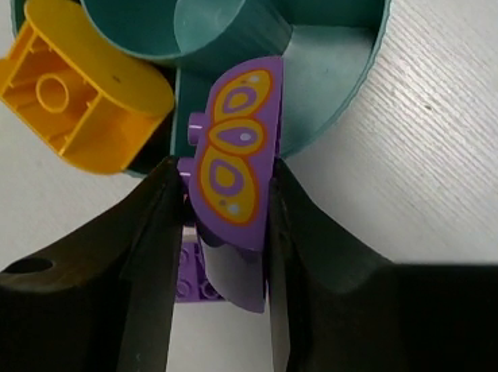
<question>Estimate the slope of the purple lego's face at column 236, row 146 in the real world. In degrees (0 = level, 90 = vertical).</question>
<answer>29°.</answer>
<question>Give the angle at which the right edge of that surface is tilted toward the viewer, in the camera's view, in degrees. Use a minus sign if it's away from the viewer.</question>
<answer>5</answer>
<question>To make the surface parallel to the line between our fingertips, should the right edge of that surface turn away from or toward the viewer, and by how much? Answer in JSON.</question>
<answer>{"turn": "away", "degrees": 3}</answer>
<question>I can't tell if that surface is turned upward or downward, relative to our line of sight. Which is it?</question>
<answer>Up.</answer>
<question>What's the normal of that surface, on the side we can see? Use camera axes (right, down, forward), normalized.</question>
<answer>x=-0.05, y=-0.37, z=-0.93</answer>
